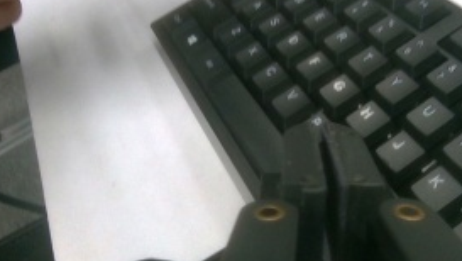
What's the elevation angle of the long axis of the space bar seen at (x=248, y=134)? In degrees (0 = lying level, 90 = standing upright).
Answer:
2°
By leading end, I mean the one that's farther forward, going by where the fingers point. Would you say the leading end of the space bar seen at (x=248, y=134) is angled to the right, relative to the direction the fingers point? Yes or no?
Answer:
no
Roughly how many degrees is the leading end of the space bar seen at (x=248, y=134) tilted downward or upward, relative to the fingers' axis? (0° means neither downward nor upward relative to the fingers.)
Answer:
up by 35°
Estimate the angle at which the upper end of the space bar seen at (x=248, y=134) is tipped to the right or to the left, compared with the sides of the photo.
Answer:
left by 25°
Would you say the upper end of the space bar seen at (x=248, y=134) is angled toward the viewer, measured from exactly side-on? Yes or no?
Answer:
no
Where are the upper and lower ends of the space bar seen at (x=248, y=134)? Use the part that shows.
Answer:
(x=222, y=78) and (x=274, y=189)
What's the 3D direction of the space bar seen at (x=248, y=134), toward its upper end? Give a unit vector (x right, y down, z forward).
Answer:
[-0.32, -0.74, 0.59]
